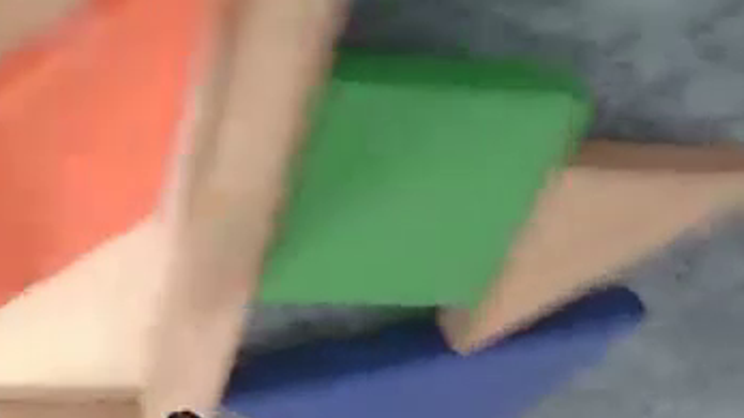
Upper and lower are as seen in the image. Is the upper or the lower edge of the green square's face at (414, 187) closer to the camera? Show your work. Normal (right, down, forward): [0.30, 0.62, -0.73]
Result: the upper edge
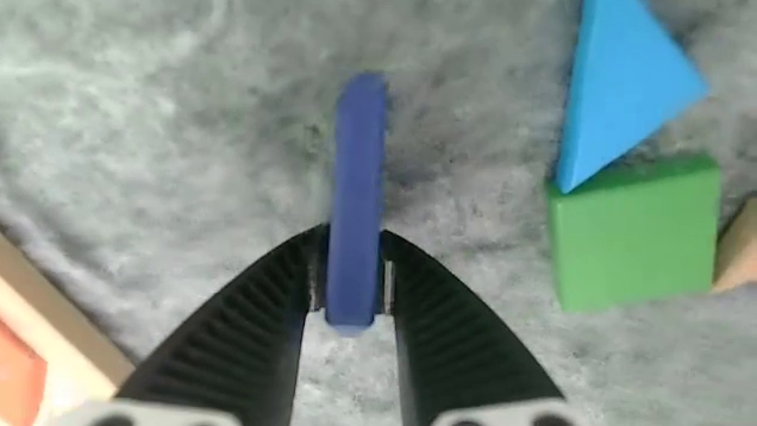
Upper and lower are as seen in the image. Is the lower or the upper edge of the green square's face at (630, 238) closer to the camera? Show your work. Normal (right, down, forward): [0.00, 0.58, -0.82]
Result: the upper edge
